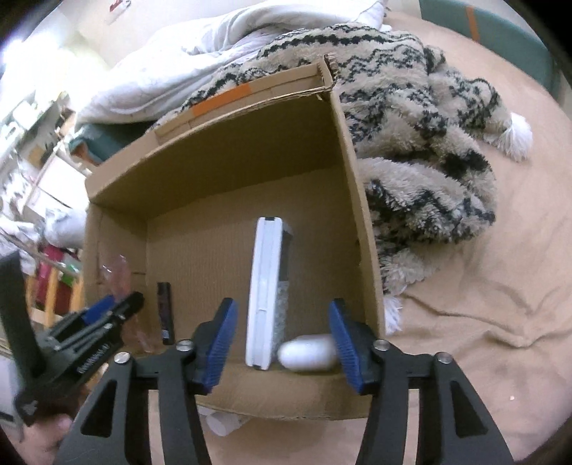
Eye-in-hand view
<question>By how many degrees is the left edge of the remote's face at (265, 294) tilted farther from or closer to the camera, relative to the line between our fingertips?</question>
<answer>16° farther</answer>
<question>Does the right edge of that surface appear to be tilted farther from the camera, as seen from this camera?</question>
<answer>no</answer>
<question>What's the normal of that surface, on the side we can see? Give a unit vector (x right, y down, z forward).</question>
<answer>[-0.26, -0.18, -0.95]</answer>
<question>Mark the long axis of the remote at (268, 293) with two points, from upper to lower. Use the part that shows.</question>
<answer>(275, 216) and (262, 370)</answer>
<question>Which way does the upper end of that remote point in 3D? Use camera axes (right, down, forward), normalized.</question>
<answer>[0.09, -0.98, 0.15]</answer>
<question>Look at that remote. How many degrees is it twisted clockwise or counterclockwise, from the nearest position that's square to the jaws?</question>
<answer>5° CW</answer>
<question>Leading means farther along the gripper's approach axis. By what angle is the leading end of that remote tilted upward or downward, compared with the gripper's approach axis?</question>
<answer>70° up</answer>
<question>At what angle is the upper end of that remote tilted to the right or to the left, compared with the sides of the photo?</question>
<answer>5° right</answer>
